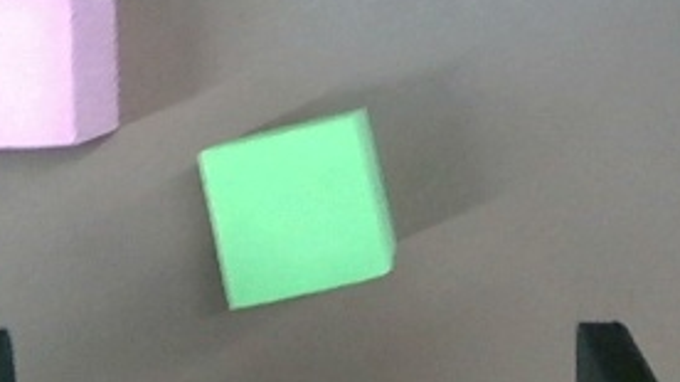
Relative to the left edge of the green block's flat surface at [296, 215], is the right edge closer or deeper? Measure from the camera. Closer.
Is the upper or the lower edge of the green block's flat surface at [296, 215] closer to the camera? Upper.
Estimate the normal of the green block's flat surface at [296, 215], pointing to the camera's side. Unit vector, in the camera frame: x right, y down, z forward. (-0.11, 0.16, -0.98)
